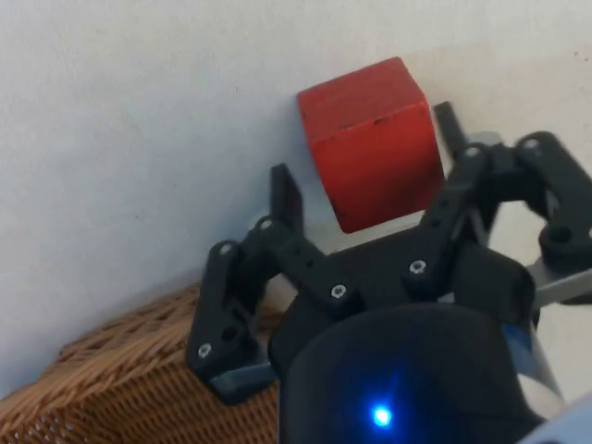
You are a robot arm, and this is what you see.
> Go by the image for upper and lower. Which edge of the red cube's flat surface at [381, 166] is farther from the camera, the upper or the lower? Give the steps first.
Normal (right, down, forward): (0.05, 0.56, -0.83)
Result: lower
